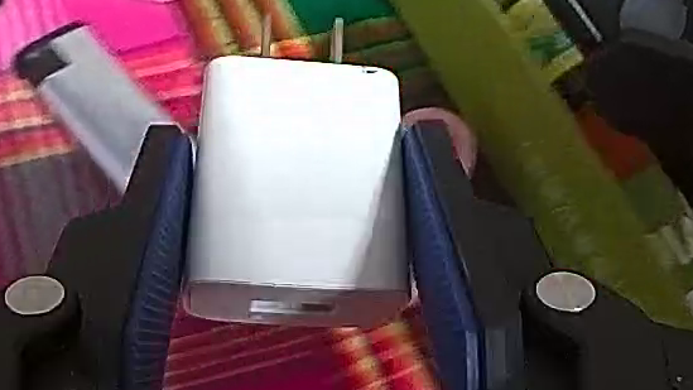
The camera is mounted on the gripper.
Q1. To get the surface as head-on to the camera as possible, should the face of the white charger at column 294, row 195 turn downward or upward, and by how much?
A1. turn it downward by 23°

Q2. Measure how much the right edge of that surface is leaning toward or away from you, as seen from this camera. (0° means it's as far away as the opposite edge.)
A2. away from me by 9°

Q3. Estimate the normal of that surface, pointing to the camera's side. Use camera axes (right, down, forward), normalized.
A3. x=0.20, y=-0.39, z=-0.90

